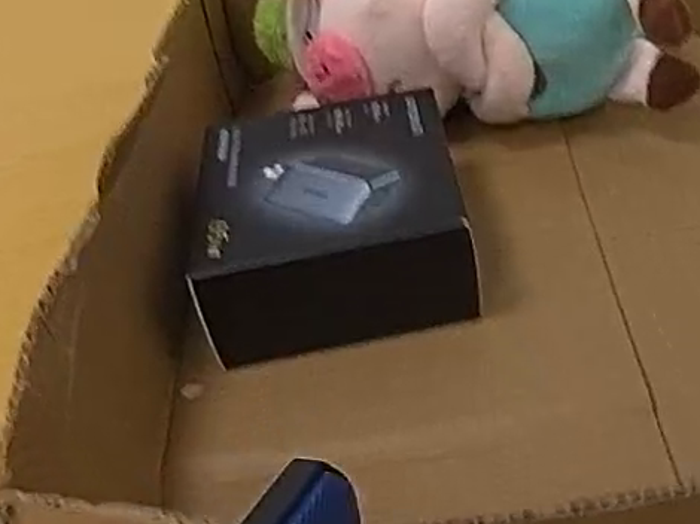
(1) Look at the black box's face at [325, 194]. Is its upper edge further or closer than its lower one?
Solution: Further.
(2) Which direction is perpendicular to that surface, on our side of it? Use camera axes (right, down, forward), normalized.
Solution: (-0.17, -0.74, -0.65)
